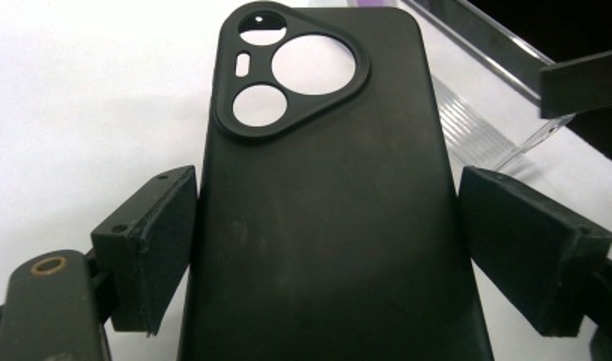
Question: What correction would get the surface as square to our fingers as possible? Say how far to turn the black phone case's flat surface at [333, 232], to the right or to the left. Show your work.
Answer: Normal (right, down, forward): [0.00, -0.36, -0.93]
Fingers: [-0.04, -0.30, 0.95]
Result: Turn it 3° to the right.

